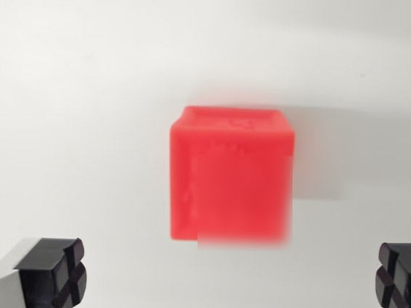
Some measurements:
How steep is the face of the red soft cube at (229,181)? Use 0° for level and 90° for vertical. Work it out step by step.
Normal (right, down, forward): (-0.04, 0.26, -0.96)
Up: (-0.09, 0.29, -0.95)
Result: 3 deg

